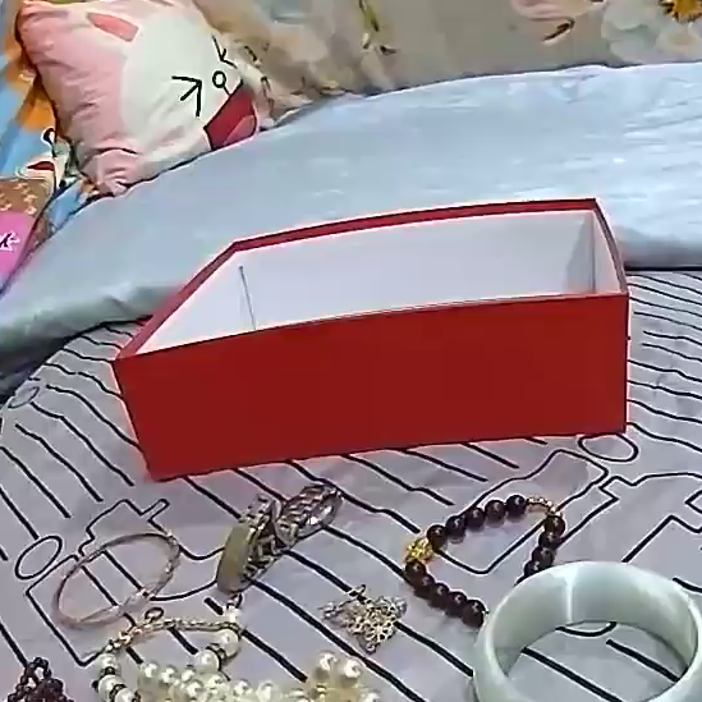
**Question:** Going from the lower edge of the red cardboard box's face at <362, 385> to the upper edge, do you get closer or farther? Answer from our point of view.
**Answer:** Closer

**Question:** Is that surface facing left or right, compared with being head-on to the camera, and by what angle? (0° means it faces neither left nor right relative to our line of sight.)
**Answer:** Left by 10°

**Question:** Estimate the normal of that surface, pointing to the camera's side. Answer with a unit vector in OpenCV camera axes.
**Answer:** (-0.18, 0.42, -0.89)

